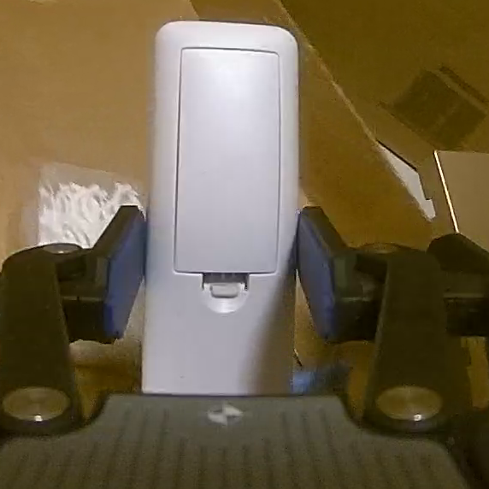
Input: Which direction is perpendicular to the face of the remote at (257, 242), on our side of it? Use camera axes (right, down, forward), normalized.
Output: (0.05, 0.09, -0.99)
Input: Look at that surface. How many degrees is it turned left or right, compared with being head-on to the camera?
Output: 4° right
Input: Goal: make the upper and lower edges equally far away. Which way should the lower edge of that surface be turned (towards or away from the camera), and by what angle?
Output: turn it 5° towards the camera
